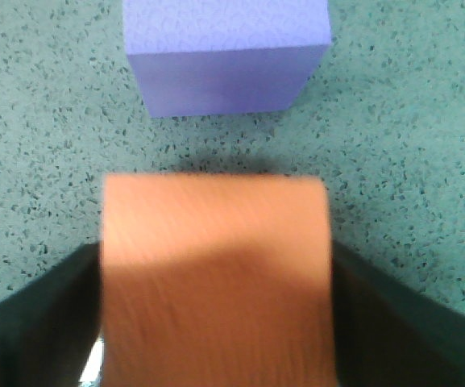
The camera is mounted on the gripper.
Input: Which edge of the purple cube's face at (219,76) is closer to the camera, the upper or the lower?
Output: Upper
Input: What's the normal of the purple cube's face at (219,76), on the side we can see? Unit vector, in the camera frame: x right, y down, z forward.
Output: (0.06, 0.99, -0.12)
